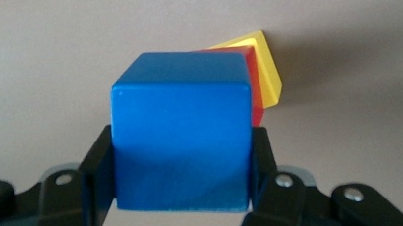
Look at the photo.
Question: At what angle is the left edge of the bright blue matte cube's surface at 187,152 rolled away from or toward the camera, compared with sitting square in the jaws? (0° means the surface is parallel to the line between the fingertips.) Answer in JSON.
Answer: {"direction": "away", "degrees": 1}

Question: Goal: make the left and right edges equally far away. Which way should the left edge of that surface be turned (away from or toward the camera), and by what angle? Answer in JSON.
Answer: {"turn": "toward", "degrees": 5}

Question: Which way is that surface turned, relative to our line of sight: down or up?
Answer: down

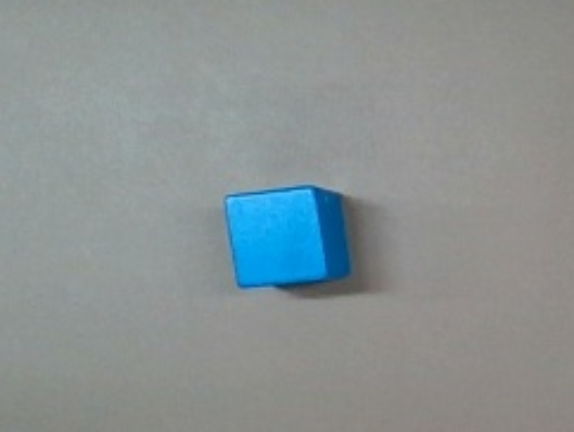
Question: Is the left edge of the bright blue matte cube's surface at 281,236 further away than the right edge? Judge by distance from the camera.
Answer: yes

